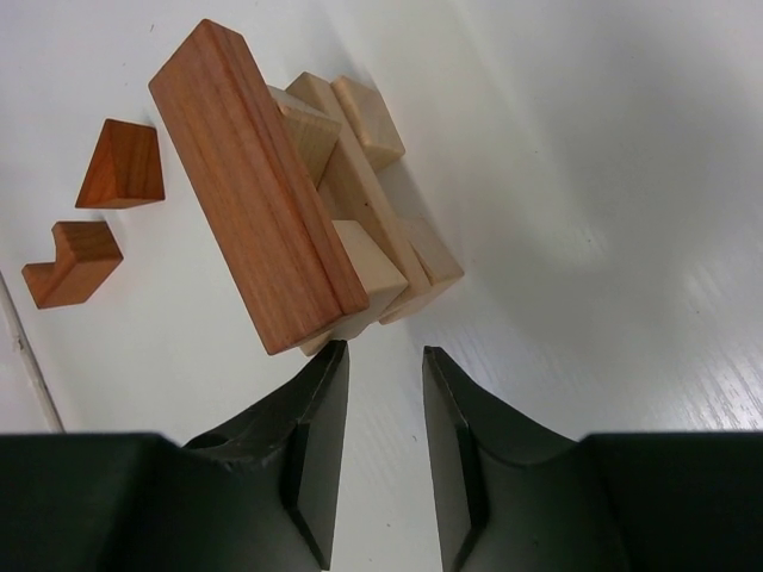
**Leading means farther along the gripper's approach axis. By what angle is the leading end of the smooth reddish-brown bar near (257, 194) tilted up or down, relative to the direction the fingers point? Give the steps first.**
Ends: upper (179, 28); lower (322, 332)
Axis, lower to upper (right, down, forward): x=-0.44, y=-0.89, z=0.11
Fingers: x=0.00, y=-0.75, z=0.67
Result: 35 degrees up

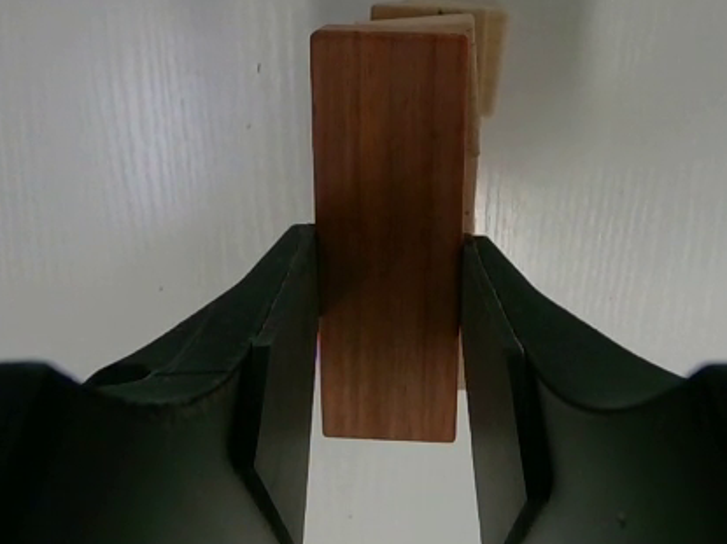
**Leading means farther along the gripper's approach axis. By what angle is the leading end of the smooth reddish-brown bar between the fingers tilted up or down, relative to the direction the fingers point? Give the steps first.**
Ends: upper (384, 26); lower (394, 443)
Axis, lower to upper (right, down, forward): x=-0.04, y=-0.91, z=-0.41
Fingers: x=0.02, y=-0.85, z=0.52
Result: 56 degrees up

